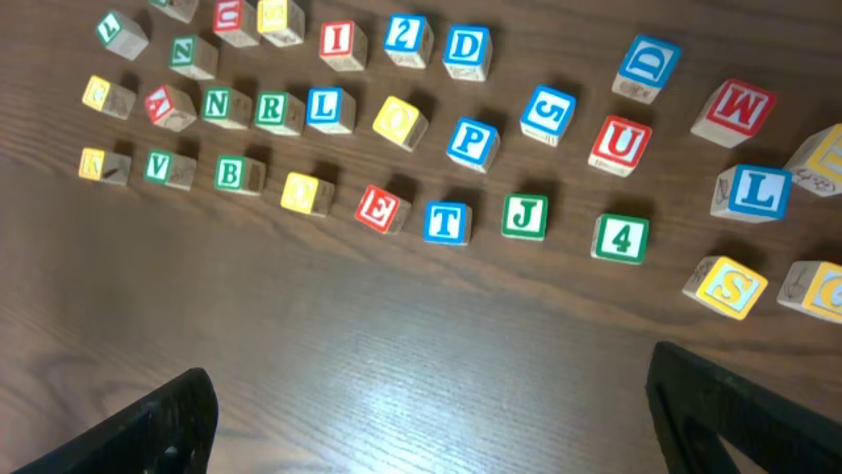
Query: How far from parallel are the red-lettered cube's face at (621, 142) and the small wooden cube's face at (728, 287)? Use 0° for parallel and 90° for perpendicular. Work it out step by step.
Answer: Normal (right, down, forward): x=-0.28, y=-0.05, z=-0.96
Other normal: x=-0.26, y=-0.05, z=-0.96
Result: 1 degree
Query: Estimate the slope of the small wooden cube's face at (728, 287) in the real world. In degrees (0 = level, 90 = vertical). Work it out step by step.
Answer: Normal (right, down, forward): x=-0.26, y=-0.05, z=-0.96
Up: x=-0.28, y=-0.05, z=-0.96
Result: 1 degree
